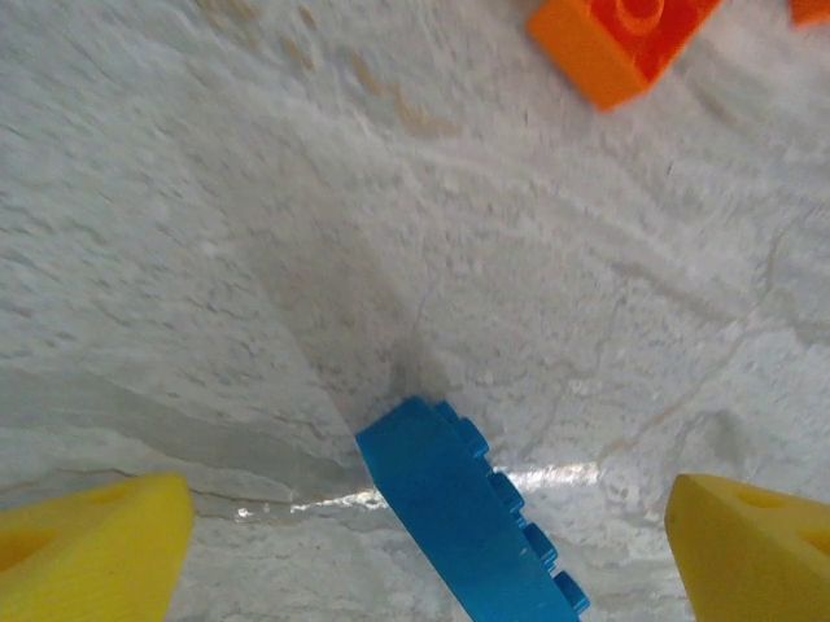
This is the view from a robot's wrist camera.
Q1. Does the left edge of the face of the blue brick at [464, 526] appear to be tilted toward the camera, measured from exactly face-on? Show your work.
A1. Normal (right, down, forward): [0.08, 0.01, -1.00]
Result: yes

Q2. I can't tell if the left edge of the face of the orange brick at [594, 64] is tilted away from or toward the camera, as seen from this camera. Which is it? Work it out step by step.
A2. Normal (right, down, forward): [-0.65, 0.75, -0.12]
Result: away from the camera

